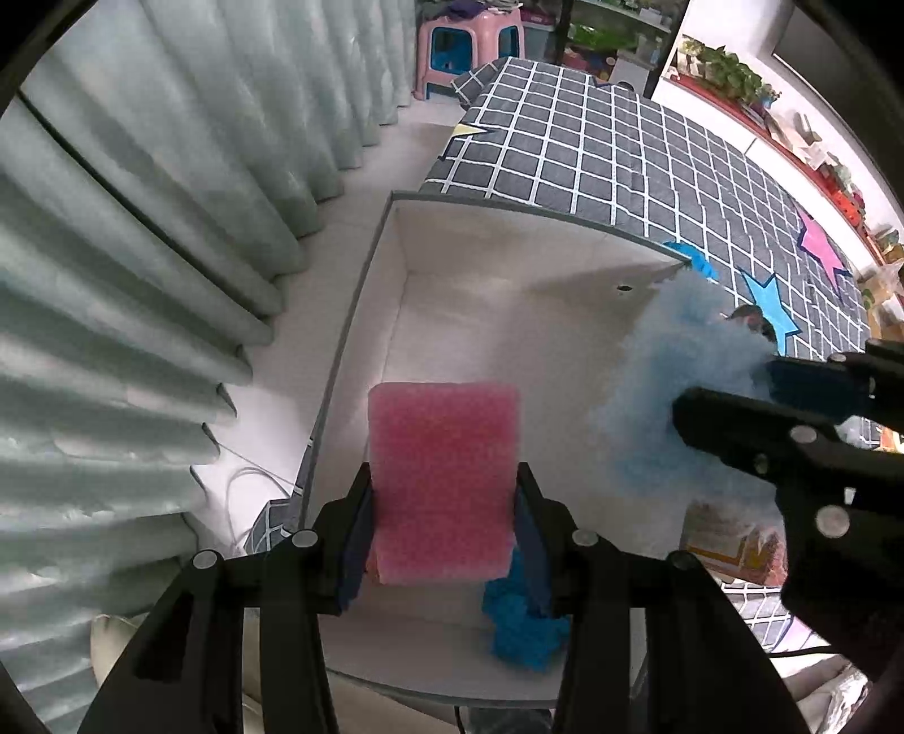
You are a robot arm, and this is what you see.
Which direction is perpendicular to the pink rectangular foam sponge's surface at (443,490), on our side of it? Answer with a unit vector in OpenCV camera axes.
[0.08, -0.02, -1.00]

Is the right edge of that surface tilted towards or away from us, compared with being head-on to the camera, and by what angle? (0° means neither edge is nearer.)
4 degrees away.

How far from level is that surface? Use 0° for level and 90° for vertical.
15 degrees.

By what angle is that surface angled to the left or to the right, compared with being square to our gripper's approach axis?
3 degrees right.

